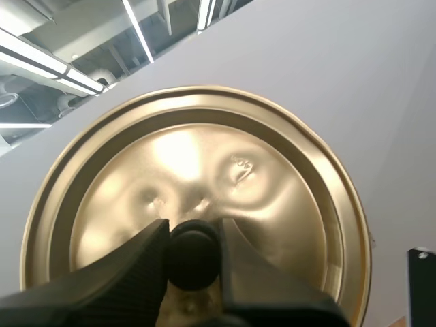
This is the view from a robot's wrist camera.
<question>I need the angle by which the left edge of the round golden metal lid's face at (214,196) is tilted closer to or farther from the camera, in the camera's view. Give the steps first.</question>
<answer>Normal (right, down, forward): (-0.06, -0.13, -0.99)
Result: Farther by 4 deg</answer>
